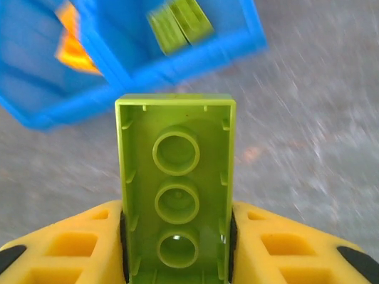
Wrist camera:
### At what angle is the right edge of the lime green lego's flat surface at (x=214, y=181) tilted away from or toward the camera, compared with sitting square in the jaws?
3° toward the camera

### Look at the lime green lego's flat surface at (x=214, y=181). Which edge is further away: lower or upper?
the lower edge

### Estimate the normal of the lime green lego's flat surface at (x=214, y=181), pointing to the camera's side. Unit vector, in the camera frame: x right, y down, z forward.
(-0.02, 0.25, -0.97)

